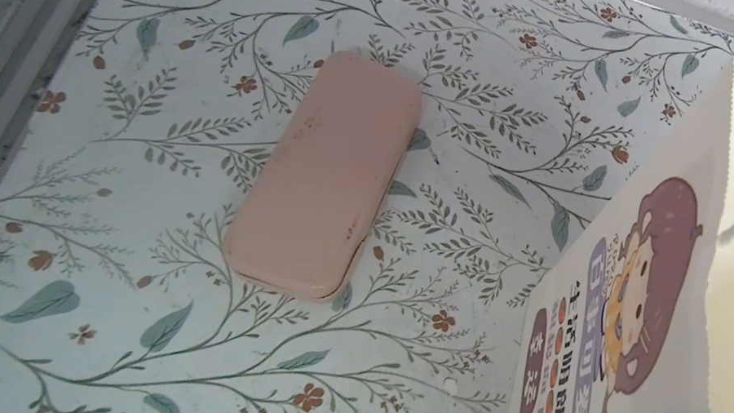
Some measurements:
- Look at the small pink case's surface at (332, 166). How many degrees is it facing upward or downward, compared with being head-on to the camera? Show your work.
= Normal (right, down, forward): x=-0.01, y=-0.38, z=-0.92
Result: 26° up.
